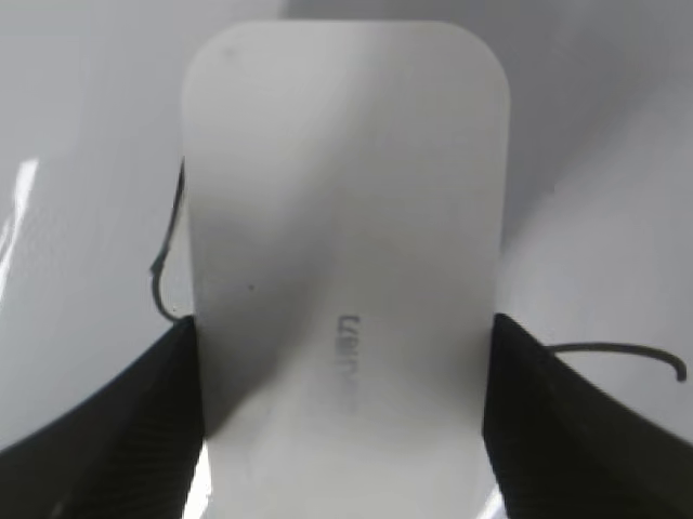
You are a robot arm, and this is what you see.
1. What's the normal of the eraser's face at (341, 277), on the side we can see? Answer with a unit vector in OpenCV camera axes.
x=0.03, y=0.23, z=-0.97
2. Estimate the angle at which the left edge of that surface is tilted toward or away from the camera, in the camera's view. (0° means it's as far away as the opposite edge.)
1 degree toward
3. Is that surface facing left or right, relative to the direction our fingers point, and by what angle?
0 degrees
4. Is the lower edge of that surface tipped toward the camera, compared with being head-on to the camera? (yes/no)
No
